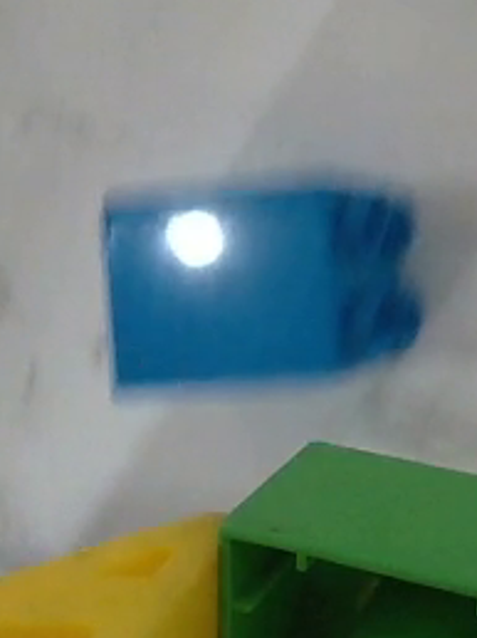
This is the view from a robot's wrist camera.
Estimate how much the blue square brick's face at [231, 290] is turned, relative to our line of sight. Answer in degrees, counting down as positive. 4
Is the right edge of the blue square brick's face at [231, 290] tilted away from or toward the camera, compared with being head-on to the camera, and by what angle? 29 degrees toward
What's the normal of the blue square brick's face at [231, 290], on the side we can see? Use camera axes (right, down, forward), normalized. (-0.47, 0.08, -0.88)
